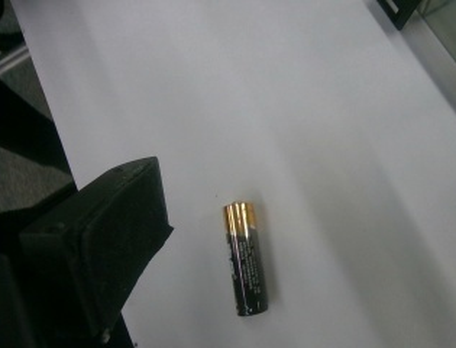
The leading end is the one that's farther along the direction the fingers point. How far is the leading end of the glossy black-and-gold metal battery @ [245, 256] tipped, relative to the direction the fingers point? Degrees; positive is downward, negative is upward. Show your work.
Ends: upper [236, 202]; lower [254, 314]
Axis, lower to upper (right, down, forward): x=-0.15, y=-0.97, z=0.17
Fingers: x=0.19, y=-0.31, z=0.93
Result: -64

